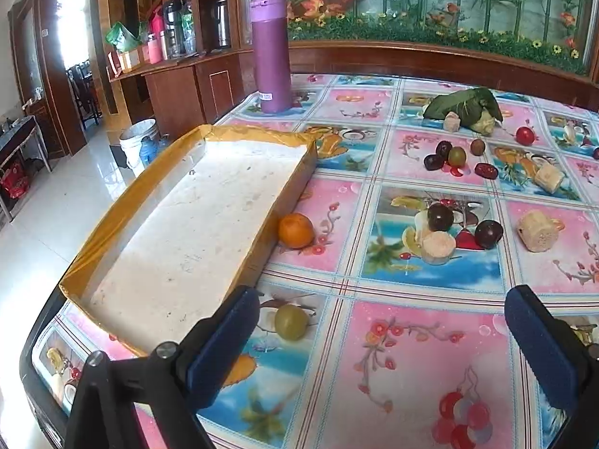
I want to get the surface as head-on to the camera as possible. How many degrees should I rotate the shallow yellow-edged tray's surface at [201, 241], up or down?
turn it down by 46 degrees
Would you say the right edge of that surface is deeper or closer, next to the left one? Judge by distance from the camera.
closer
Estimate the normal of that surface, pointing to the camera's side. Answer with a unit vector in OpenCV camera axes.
x=-0.14, y=-0.71, z=-0.69
